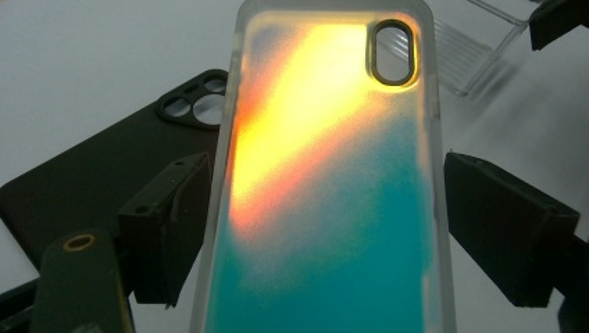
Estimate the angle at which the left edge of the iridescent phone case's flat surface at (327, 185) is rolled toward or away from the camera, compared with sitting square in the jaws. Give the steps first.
Normal (right, down, forward): (-0.03, -0.28, -0.96)
Line between the fingertips: (1.00, 0.00, 0.00)
Result: 2° away from the camera.
